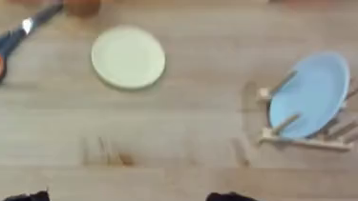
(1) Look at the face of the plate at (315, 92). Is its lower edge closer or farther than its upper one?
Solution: closer
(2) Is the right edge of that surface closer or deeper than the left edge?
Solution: closer
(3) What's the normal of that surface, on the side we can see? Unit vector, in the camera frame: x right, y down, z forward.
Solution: x=-0.87, y=-0.28, z=-0.41
